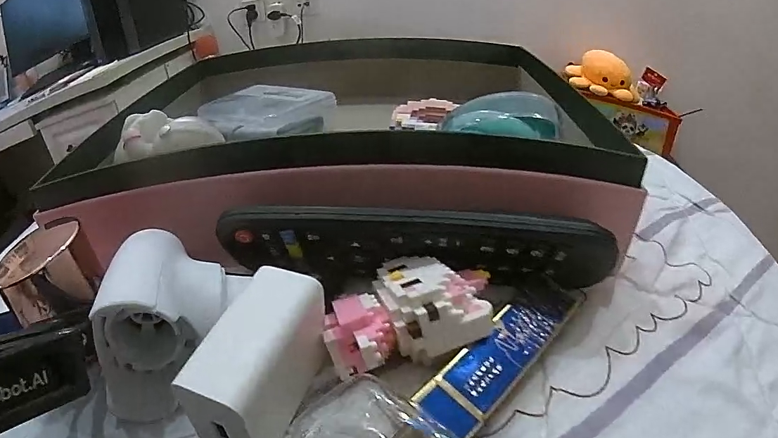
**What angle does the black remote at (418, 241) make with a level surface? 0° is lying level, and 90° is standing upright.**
1°

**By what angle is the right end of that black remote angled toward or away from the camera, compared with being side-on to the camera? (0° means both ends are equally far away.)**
0°

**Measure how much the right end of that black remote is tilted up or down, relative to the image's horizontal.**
down by 1°

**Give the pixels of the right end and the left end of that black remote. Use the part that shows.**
(618, 256) and (217, 246)

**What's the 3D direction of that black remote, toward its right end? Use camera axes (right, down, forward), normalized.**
x=1.00, y=0.00, z=-0.07

